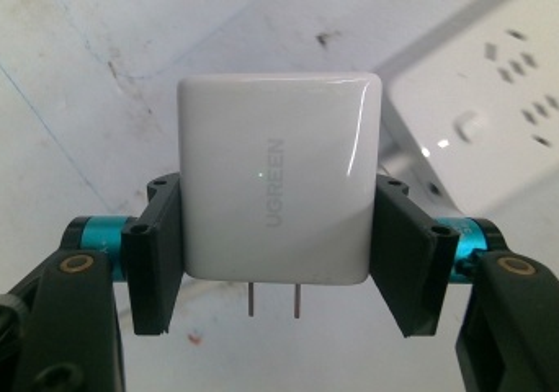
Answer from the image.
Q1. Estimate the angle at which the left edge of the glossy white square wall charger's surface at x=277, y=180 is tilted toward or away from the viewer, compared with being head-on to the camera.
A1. 3° toward.

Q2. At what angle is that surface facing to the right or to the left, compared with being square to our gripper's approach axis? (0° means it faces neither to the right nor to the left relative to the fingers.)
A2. 3° left.

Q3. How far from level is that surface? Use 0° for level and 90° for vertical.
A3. 3°.

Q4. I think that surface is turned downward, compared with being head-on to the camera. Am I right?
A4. Yes.

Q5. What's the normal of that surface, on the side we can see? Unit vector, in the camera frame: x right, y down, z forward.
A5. (0.05, 0.21, -0.98)

